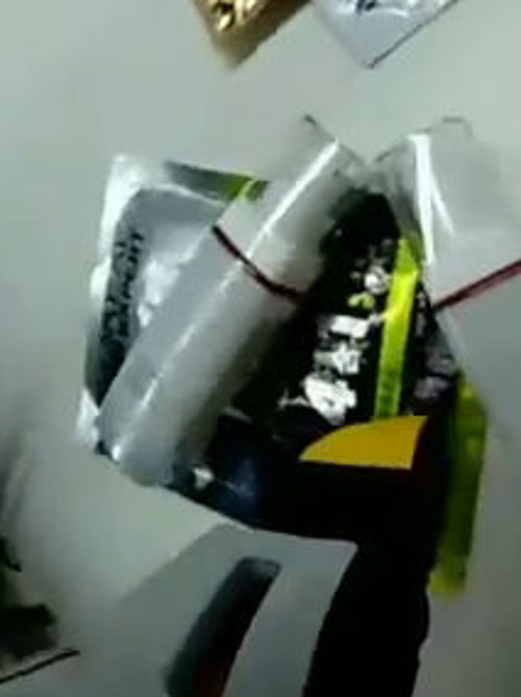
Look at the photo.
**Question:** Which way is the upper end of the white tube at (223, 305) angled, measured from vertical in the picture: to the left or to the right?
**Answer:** To the right.

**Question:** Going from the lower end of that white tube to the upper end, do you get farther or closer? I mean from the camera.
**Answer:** Closer.

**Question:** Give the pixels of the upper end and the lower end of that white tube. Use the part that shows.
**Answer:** (338, 144) and (128, 474)

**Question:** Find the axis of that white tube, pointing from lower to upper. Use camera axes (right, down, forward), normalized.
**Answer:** x=0.55, y=-0.78, z=-0.30

